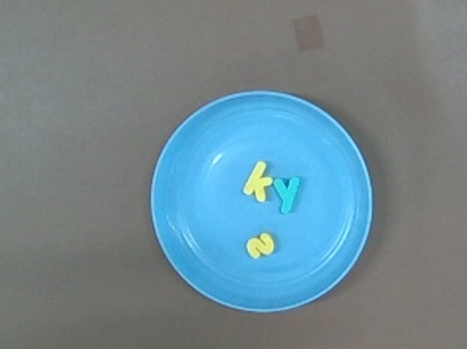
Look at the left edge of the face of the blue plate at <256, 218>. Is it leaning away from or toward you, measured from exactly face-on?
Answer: away from me
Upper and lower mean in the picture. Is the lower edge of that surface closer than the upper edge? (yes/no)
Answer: no
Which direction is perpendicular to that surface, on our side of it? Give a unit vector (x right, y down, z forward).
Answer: x=-0.19, y=0.09, z=-0.98
